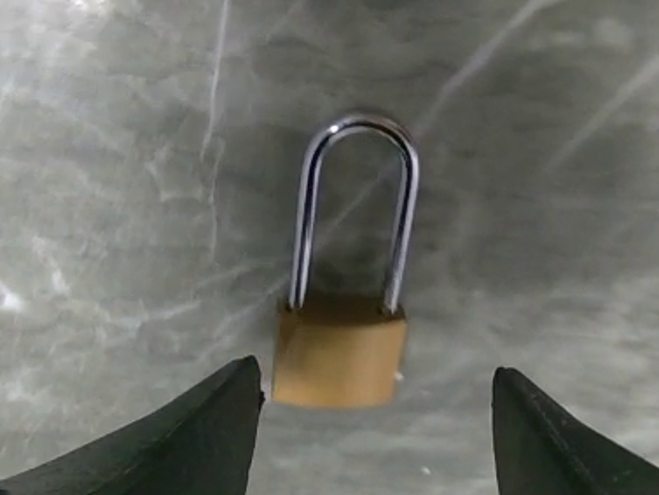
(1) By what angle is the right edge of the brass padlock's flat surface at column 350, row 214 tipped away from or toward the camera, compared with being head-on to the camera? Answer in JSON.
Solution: {"direction": "away", "degrees": 7}
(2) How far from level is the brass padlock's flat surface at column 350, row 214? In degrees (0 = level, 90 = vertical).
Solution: 0 degrees
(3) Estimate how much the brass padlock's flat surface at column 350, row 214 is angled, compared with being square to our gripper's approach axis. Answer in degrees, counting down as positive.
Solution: -11
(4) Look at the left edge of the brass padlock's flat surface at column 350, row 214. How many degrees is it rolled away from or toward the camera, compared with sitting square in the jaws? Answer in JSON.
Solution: {"direction": "toward", "degrees": 10}
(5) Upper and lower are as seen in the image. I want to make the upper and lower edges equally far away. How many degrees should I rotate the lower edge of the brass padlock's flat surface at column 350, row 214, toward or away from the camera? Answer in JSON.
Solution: {"turn": "toward", "degrees": 32}
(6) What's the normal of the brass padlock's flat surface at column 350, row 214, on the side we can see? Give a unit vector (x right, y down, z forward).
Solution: [0.07, 0.57, -0.82]
